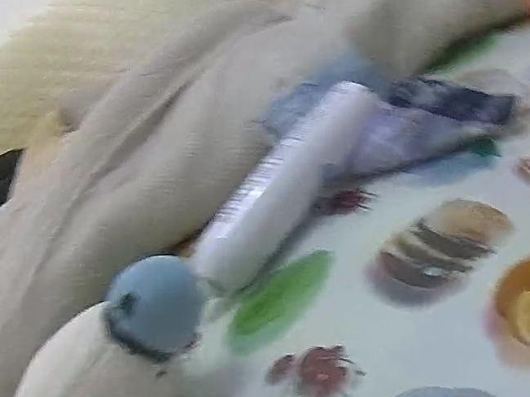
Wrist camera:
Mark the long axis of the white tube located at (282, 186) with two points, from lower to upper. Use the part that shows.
(206, 291) and (367, 88)

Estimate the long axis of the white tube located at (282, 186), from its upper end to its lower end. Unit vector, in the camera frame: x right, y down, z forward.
(-0.58, 0.75, -0.32)

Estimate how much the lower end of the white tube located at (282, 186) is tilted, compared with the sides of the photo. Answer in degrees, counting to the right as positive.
-38

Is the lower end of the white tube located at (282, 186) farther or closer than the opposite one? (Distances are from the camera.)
Closer

